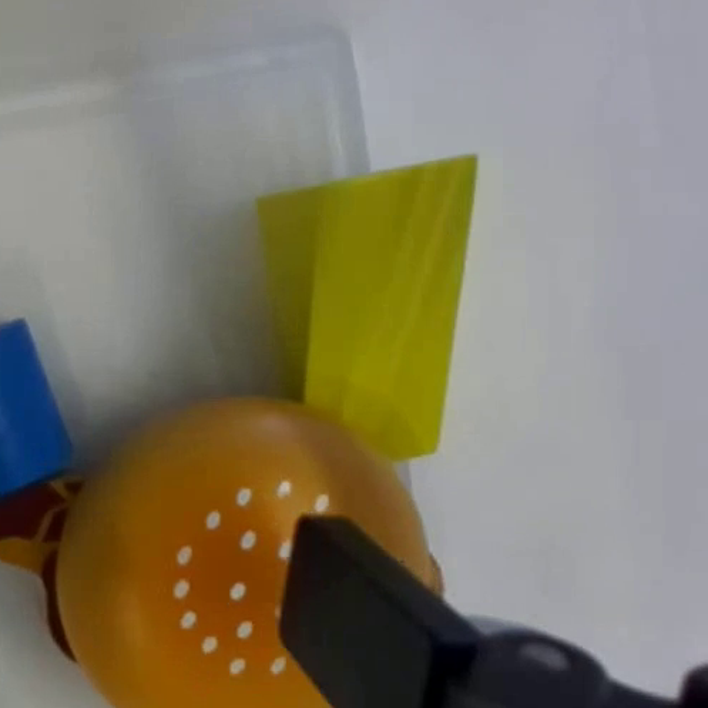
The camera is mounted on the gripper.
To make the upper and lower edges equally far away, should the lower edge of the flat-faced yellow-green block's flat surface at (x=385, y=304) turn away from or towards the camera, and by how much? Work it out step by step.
Normal (right, down, forward): (0.41, 0.41, -0.81)
Result: Turn it towards the camera by 25 degrees.

